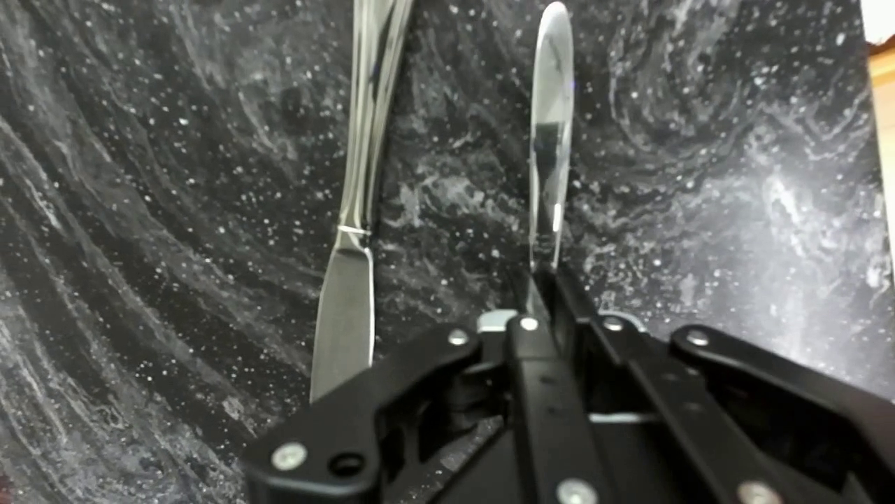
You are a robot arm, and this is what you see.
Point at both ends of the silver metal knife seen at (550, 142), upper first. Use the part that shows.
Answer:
(557, 1) and (544, 269)
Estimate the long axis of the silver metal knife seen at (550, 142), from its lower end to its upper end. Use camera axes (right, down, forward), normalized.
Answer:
x=-0.01, y=-0.96, z=-0.28
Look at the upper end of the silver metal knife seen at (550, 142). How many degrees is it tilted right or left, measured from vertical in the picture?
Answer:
3 deg right
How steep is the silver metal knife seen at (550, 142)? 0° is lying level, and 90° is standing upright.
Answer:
0 deg
